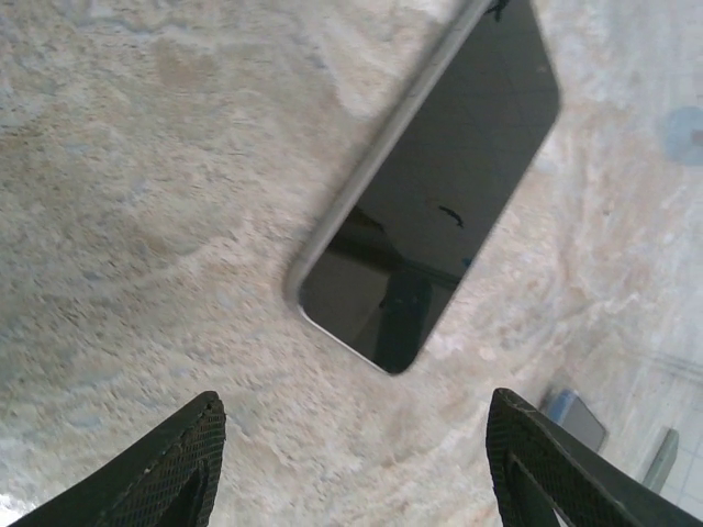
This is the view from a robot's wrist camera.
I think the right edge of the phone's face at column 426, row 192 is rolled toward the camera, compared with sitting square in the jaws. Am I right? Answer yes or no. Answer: no
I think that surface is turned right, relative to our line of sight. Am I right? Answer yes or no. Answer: yes
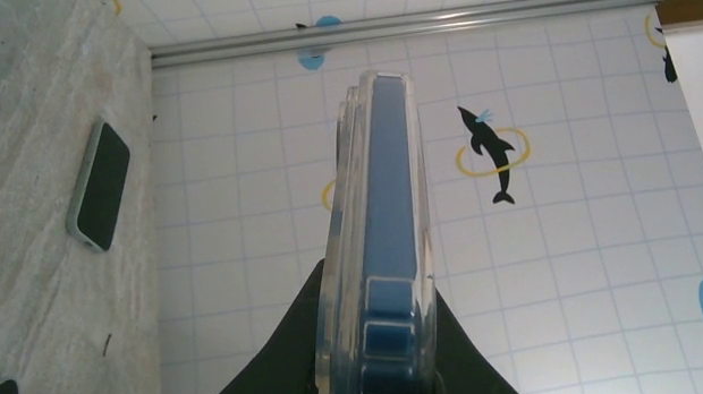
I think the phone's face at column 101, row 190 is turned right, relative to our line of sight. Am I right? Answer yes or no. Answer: yes
